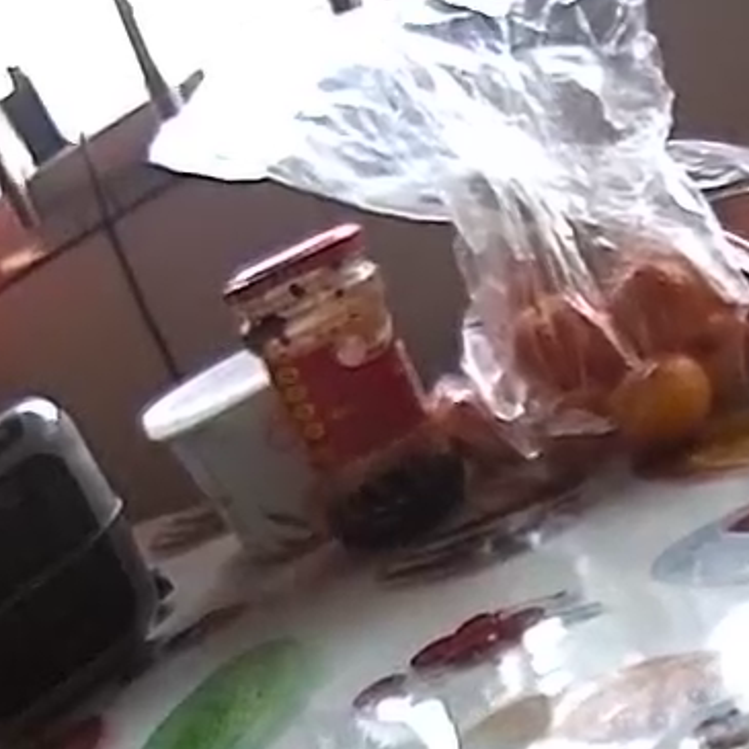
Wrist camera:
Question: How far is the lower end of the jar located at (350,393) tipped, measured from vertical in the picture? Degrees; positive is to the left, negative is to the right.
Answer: -23

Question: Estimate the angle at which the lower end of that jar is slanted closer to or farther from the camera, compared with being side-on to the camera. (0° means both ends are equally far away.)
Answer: 11 degrees farther.

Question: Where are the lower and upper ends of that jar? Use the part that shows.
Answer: (414,539) and (289,247)

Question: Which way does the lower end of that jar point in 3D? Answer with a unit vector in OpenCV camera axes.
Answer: (0.40, 0.90, 0.18)

